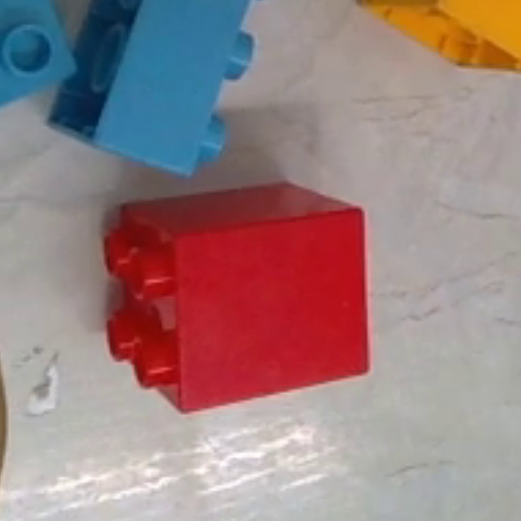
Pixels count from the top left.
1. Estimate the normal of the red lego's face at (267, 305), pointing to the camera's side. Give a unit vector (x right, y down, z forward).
x=0.41, y=0.21, z=-0.89
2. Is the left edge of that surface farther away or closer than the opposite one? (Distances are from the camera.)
closer
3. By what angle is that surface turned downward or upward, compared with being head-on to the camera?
down by 15°
